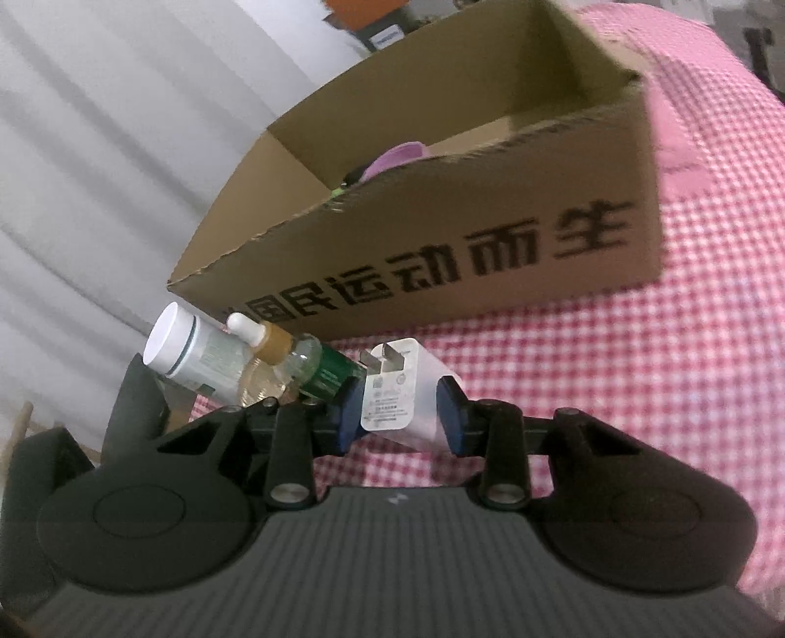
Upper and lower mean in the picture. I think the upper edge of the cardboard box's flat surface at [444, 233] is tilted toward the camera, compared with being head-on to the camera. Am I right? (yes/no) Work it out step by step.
Normal (right, down, forward): (-0.14, 0.89, -0.43)
Result: Yes
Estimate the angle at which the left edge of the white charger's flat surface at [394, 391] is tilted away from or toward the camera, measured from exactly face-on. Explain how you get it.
Normal (right, down, forward): (-0.44, -0.48, -0.76)
Result: 28° away from the camera
